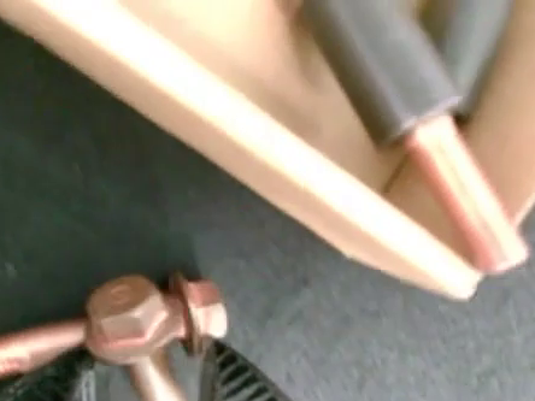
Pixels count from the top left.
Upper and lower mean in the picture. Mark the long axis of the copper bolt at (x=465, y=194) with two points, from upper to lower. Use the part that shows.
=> (x=424, y=122) and (x=507, y=269)
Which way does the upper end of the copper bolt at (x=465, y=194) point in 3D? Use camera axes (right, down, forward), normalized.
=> x=-0.51, y=-0.86, z=-0.01
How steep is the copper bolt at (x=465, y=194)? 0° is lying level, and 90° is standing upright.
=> 17°
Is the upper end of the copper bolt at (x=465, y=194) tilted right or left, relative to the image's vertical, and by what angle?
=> 30° left
